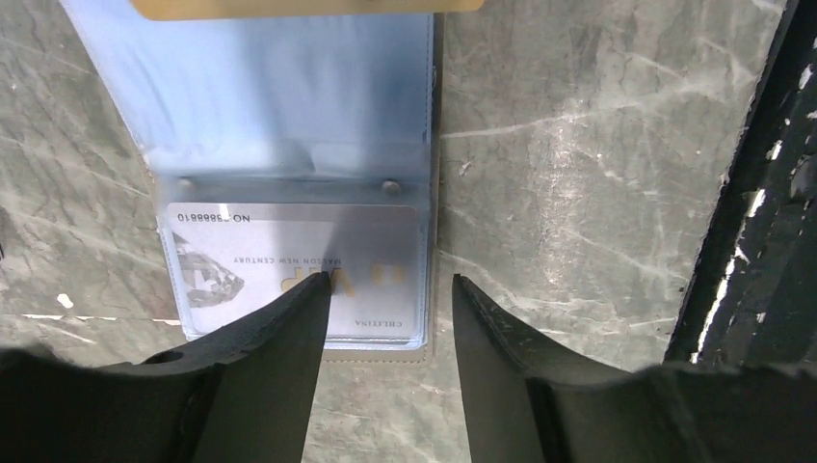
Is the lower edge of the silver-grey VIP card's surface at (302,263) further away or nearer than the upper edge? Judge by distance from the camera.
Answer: further away
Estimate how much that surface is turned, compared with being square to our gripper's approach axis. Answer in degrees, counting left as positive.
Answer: 1
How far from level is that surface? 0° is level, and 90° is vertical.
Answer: 2°
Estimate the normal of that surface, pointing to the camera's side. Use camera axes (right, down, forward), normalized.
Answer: [-0.01, 0.40, -0.92]
